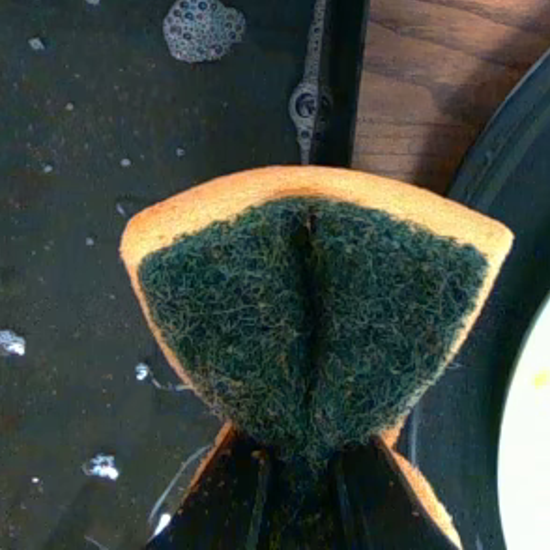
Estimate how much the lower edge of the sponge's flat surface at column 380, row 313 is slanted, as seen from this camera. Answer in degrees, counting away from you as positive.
-2
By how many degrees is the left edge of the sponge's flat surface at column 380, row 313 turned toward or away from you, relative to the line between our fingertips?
2° away from me.
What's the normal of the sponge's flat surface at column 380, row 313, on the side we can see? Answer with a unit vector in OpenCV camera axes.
[-0.08, -0.09, -0.99]
